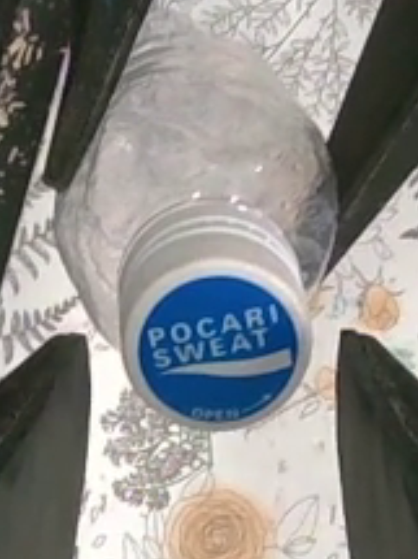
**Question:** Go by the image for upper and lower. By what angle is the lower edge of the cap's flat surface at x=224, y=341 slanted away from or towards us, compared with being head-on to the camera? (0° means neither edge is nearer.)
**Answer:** 24 deg away.

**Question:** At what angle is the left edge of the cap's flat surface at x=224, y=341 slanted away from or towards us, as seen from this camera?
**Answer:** 5 deg towards.

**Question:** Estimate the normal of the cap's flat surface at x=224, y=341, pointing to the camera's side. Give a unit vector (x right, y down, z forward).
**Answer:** [0.06, 0.35, -0.93]

